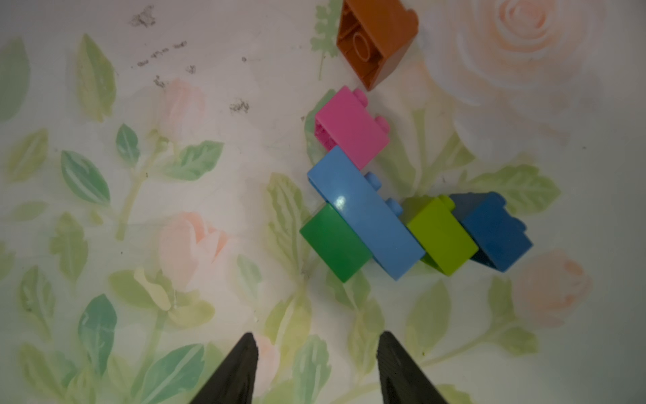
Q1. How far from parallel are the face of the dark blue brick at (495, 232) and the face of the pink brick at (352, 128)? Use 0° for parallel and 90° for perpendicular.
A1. 3 deg

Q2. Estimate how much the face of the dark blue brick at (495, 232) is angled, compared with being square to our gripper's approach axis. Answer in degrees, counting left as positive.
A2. -1

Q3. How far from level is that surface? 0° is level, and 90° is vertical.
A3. 4 deg

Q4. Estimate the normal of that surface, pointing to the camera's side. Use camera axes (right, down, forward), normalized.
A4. (0.04, -0.02, -1.00)

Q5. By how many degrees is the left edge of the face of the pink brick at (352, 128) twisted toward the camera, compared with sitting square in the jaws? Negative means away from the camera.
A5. 3

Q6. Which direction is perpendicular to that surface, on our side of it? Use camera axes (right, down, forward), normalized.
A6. (0.07, 0.02, -1.00)

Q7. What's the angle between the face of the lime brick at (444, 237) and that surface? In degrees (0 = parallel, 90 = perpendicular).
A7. 3 deg

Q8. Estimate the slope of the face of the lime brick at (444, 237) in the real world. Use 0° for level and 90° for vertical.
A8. 3 deg

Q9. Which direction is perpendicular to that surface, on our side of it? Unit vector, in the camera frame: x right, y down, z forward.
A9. (0.01, 0.00, -1.00)

